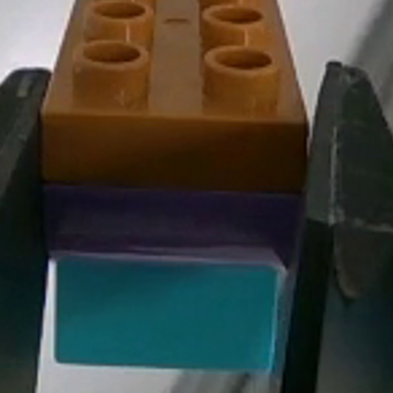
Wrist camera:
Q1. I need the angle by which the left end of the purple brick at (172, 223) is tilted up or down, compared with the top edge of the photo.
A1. 1 degree up

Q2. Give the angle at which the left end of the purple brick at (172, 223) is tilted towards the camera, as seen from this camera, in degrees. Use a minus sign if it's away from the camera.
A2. 1

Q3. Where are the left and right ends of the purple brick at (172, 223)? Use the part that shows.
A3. (45, 220) and (300, 226)

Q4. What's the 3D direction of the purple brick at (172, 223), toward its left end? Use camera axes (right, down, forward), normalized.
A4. (-1.00, -0.02, -0.04)

